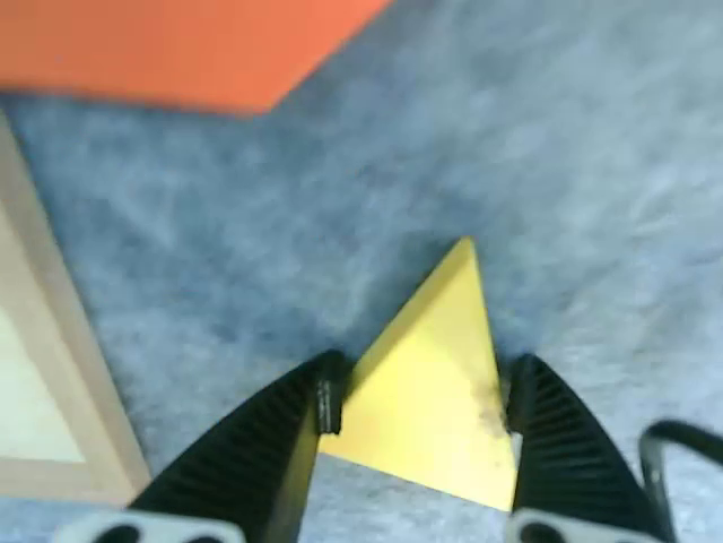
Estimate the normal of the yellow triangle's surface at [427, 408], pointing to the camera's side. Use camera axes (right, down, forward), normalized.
(-0.03, 0.55, -0.83)
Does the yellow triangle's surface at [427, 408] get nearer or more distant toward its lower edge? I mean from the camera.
More distant
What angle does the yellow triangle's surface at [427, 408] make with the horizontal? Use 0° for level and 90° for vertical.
6°
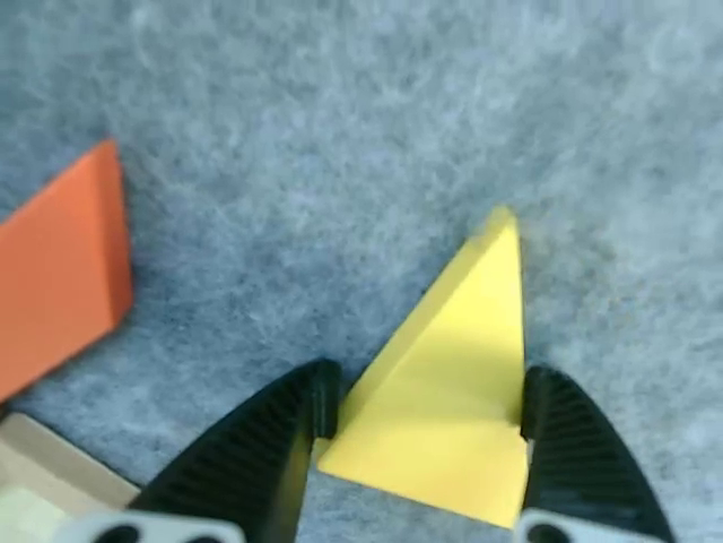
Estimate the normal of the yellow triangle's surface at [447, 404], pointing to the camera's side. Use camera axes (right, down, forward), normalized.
(0.03, 0.45, -0.89)
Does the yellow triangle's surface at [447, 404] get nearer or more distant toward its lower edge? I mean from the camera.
More distant
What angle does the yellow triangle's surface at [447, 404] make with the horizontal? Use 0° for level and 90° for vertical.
5°
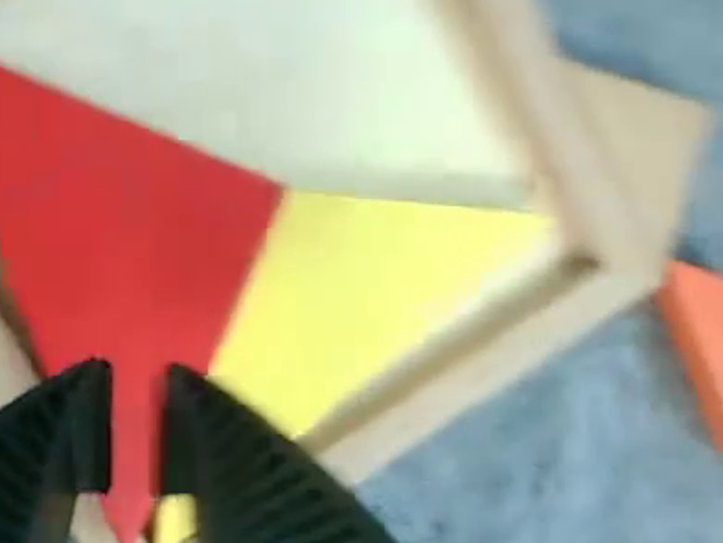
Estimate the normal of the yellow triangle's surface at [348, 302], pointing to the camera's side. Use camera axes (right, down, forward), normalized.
(0.40, 0.13, -0.91)
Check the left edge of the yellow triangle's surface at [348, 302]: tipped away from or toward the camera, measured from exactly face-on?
Toward the camera
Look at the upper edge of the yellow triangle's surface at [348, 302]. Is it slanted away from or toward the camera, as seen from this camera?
Toward the camera
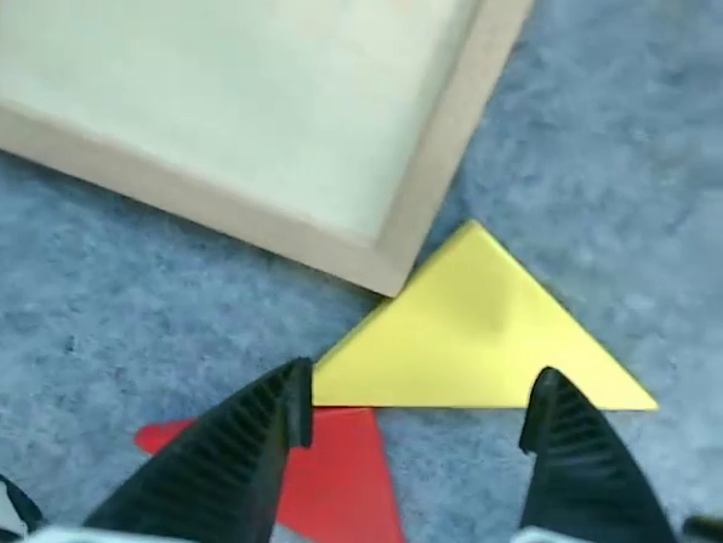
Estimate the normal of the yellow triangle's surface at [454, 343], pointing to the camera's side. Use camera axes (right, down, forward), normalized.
(-0.03, 0.34, -0.94)
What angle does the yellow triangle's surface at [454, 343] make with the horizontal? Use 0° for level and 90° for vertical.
0°
